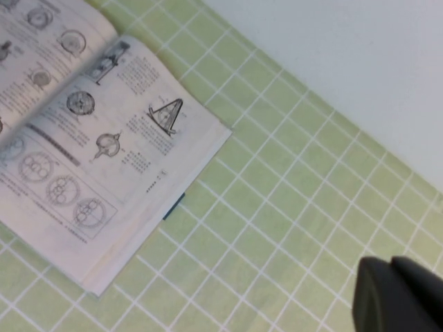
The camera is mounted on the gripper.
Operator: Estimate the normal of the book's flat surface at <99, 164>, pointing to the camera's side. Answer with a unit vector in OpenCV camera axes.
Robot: [0.43, -0.22, -0.87]
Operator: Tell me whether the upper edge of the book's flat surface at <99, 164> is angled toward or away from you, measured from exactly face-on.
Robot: Away
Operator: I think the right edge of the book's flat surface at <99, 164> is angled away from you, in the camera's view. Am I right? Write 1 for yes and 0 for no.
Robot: 1
